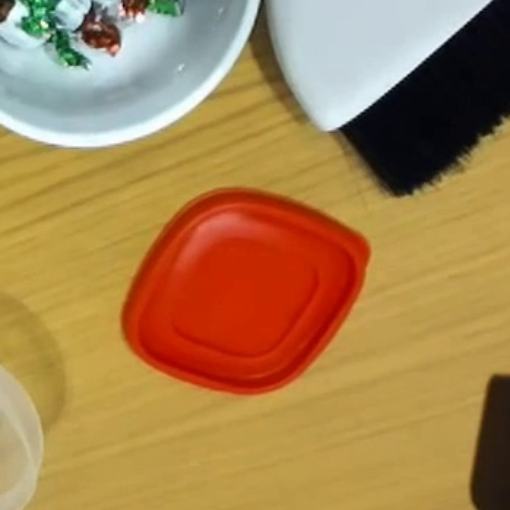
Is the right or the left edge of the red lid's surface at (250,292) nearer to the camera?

left

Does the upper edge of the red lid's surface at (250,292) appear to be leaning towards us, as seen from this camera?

yes

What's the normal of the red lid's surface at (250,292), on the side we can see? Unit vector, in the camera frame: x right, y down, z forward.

[0.28, 0.52, -0.81]

